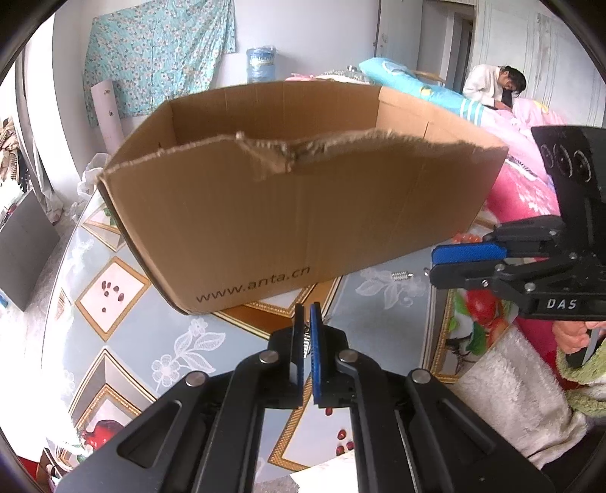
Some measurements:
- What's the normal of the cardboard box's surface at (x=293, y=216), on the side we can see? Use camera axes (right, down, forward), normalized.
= (0.34, 0.71, -0.61)
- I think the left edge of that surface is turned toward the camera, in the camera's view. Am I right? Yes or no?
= Yes.
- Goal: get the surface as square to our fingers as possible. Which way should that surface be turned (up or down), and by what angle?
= Turn it 36 degrees up.
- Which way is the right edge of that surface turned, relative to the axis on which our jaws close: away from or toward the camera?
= Away.
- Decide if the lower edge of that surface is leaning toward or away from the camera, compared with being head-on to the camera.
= Away.
